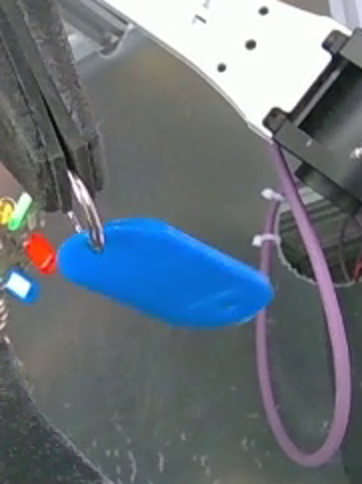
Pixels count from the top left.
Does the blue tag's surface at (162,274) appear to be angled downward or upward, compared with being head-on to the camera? Downward.
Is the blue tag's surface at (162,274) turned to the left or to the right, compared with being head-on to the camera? To the right.
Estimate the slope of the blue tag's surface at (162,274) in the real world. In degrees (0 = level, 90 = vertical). 78 degrees.
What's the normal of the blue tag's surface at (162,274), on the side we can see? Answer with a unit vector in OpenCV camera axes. (0.29, 0.61, -0.74)
